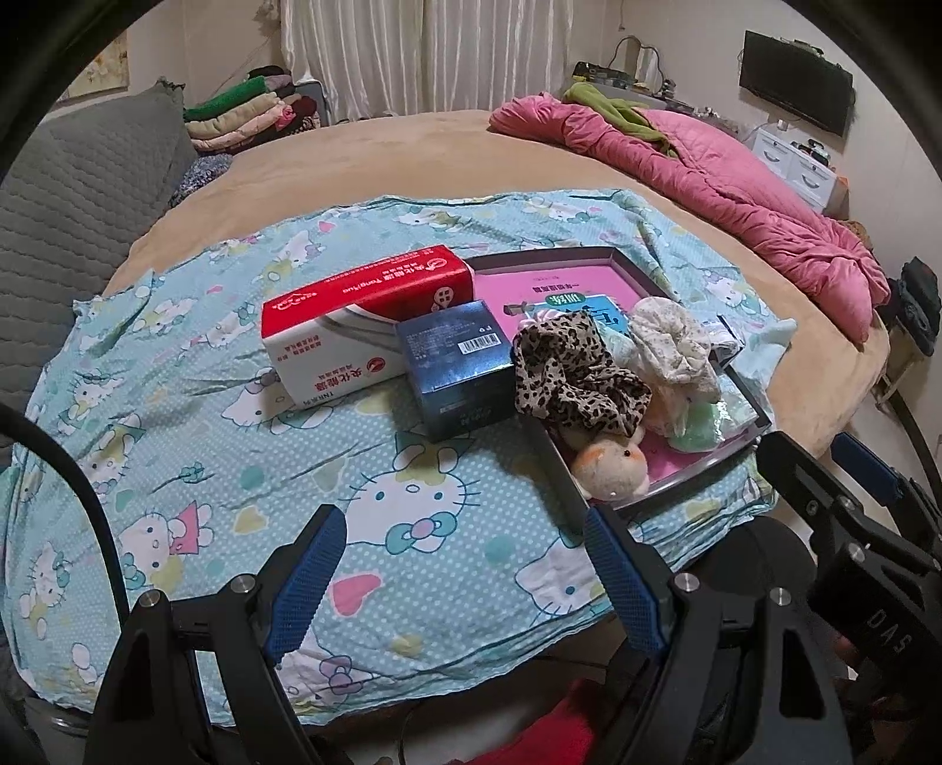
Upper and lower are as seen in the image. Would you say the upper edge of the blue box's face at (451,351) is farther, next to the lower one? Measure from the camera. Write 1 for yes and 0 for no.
1

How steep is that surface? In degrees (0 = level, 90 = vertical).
4 degrees.

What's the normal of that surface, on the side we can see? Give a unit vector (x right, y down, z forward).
(0.00, -0.59, -0.81)

